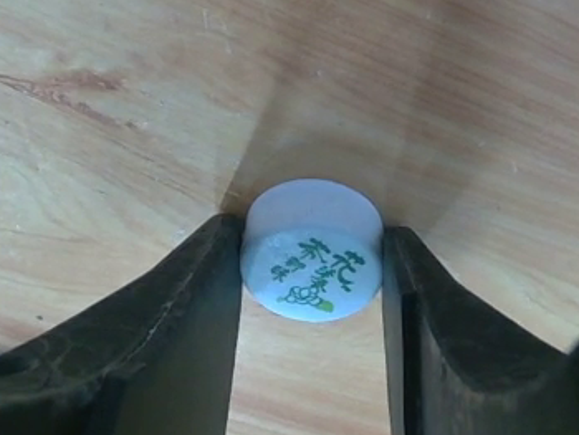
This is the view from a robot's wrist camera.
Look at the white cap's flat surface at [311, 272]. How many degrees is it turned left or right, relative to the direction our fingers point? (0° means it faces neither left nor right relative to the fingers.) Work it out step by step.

Normal (right, down, forward): x=-0.02, y=0.61, z=-0.79
Fingers: x=0.05, y=-0.83, z=0.56
Result: 3 degrees right.

